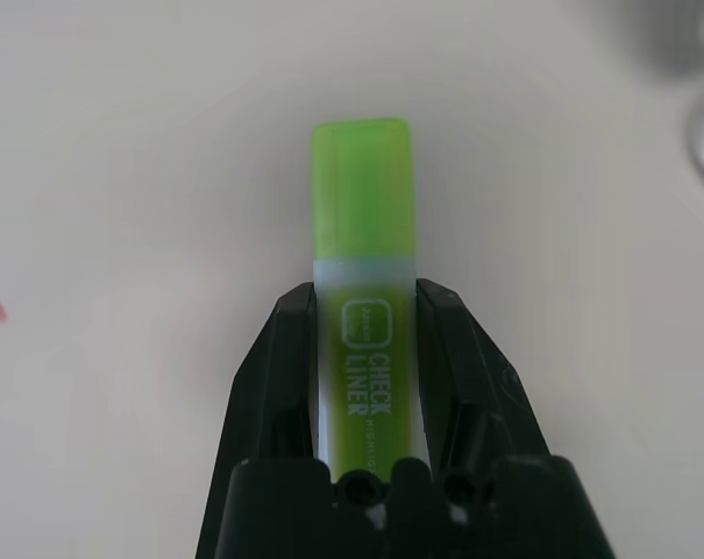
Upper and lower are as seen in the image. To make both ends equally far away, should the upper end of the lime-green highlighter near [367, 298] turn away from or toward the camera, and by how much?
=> turn it toward the camera by 2 deg
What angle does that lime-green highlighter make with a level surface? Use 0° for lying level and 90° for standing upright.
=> 1 deg
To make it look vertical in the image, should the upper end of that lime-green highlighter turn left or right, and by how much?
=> turn it right by 3 deg
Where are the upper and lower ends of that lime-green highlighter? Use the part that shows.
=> [359, 120] and [376, 480]
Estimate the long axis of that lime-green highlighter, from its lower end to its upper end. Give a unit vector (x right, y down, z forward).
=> [-0.04, -1.00, 0.07]
